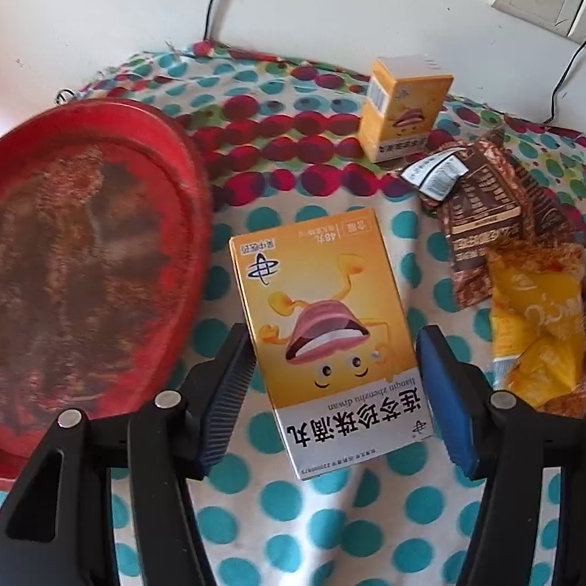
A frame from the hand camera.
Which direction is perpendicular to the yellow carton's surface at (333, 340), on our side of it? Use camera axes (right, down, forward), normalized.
[0.00, -0.10, -0.99]

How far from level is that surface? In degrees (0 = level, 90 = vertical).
17 deg.

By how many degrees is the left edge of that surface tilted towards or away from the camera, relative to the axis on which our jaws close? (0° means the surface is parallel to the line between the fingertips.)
Towards by 6 deg.

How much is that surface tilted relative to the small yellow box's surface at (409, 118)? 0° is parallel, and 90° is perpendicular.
78 deg.

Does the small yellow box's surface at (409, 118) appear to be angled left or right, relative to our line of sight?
Right.

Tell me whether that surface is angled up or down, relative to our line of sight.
Down.

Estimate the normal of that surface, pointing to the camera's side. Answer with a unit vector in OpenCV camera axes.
[0.33, 0.89, -0.31]

